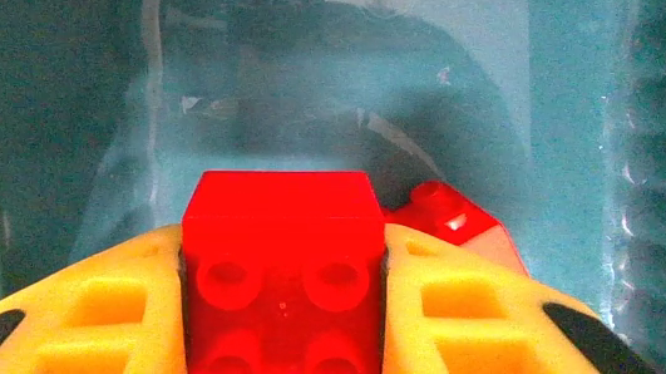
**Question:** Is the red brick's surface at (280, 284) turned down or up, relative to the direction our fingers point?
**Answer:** Up.

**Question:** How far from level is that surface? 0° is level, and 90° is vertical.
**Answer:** 2°.

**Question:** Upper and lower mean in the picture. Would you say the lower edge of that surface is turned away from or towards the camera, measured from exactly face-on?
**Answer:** Away.

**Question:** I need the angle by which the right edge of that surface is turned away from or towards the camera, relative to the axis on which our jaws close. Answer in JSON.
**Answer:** {"direction": "away", "degrees": 2}

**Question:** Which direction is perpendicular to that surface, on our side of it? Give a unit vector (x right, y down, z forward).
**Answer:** (0.14, 0.32, -0.94)

